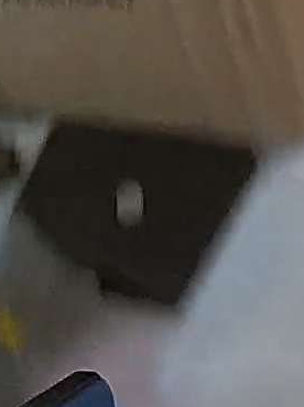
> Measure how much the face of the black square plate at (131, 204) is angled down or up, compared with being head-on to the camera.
33° up
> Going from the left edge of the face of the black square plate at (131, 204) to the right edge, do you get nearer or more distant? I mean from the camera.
nearer
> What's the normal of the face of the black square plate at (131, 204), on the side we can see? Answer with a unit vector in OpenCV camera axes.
(-0.30, -0.52, -0.80)
